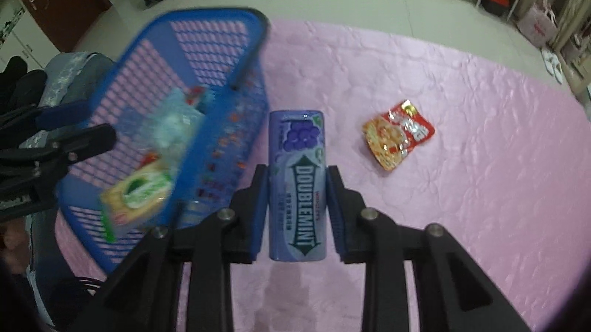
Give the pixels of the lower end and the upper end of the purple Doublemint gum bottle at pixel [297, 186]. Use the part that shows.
[298, 262] and [296, 110]
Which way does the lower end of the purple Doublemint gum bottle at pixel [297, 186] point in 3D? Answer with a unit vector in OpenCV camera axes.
(0.01, 1.00, -0.04)
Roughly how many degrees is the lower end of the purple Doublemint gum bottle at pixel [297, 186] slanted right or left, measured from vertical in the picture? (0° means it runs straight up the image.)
right by 1 deg
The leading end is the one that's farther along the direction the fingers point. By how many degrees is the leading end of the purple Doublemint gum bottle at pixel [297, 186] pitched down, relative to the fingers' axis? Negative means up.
-59
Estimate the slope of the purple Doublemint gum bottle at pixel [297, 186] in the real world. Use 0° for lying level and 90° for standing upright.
14 deg
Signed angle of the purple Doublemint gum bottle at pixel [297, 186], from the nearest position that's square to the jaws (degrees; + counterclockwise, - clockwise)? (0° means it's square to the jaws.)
1
